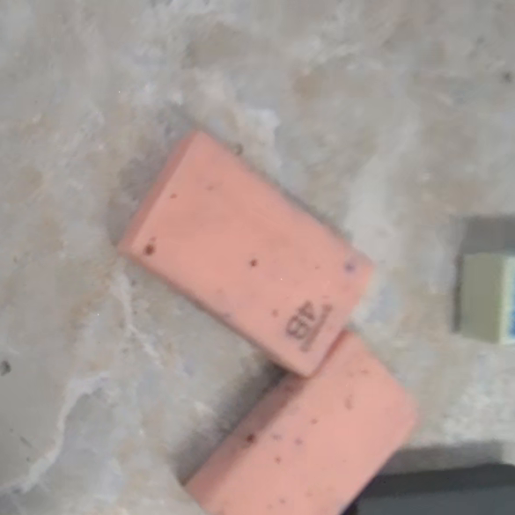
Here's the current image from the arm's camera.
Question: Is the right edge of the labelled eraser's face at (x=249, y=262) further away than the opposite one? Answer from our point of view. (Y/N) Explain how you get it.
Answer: Normal (right, down, forward): x=0.50, y=0.07, z=-0.86
Result: Y

